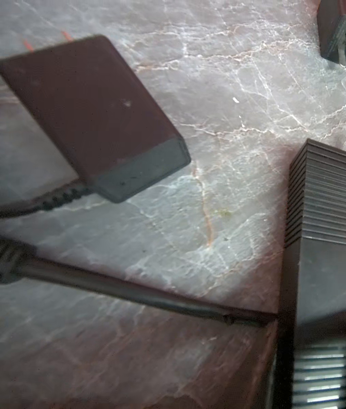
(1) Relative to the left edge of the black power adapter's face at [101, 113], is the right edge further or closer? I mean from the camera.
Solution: closer
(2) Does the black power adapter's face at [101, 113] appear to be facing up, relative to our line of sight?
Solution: yes
